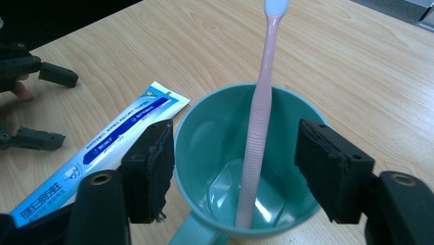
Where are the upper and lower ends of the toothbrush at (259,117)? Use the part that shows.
(276,0) and (243,228)
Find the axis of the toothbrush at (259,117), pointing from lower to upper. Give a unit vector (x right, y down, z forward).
x=0.09, y=-0.97, z=-0.24
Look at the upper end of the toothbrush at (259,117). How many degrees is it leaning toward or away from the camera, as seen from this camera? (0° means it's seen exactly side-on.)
Toward the camera by 14°.
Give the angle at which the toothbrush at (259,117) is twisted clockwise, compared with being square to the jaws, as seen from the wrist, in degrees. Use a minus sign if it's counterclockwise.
5
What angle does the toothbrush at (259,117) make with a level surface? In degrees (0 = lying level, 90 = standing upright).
46°.
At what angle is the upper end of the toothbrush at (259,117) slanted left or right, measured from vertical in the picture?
Right by 8°.
